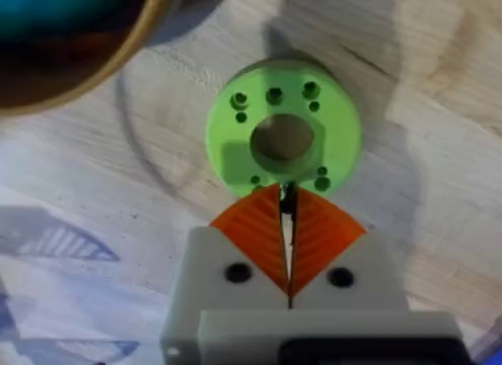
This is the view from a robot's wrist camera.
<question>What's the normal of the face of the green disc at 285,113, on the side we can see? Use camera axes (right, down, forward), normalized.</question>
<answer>x=-0.07, y=0.50, z=-0.86</answer>
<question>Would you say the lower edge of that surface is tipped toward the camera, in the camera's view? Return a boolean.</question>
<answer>False</answer>
